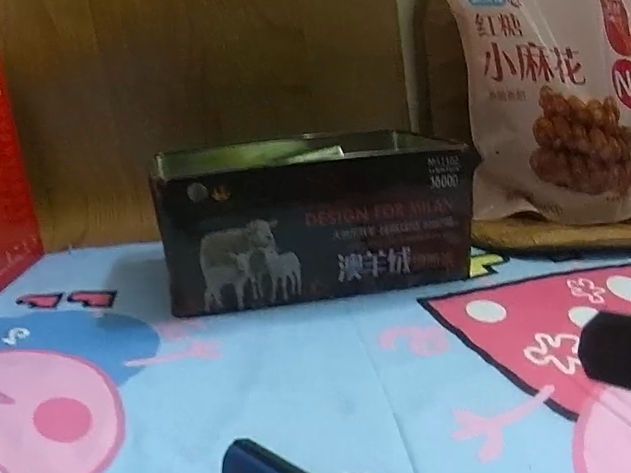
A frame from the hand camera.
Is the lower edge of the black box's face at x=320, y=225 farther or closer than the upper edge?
farther
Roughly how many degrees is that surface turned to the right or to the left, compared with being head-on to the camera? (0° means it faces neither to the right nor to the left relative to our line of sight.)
right by 17°
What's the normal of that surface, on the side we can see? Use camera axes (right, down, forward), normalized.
x=0.28, y=0.26, z=-0.93
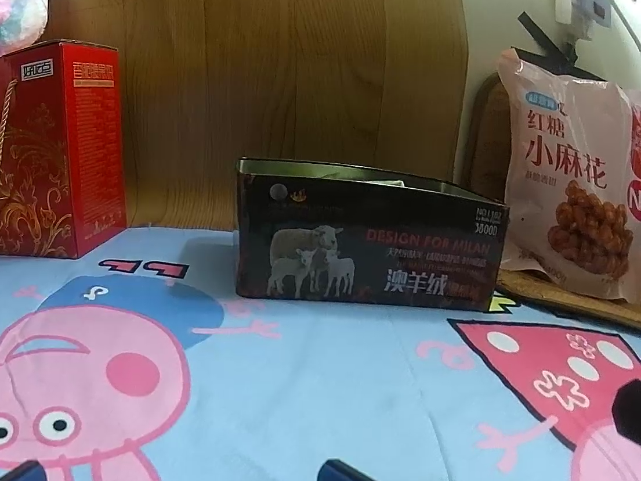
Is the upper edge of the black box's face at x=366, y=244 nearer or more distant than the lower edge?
nearer
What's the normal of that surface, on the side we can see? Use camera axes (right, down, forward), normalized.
x=0.20, y=0.27, z=-0.94
